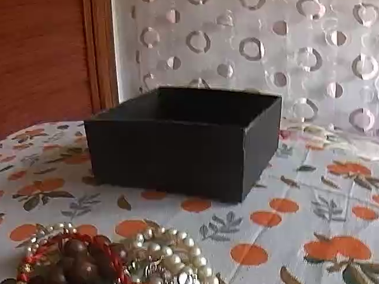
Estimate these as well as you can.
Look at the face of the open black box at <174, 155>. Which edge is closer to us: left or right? Right
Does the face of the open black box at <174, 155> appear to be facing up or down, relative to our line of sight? Down
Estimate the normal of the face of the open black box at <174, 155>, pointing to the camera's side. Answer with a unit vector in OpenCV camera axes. x=-0.40, y=0.34, z=-0.85
